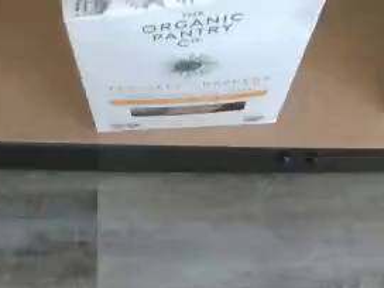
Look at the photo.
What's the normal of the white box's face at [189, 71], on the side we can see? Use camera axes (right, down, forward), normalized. x=0.07, y=0.96, z=-0.28
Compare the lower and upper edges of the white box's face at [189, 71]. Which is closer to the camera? the upper edge
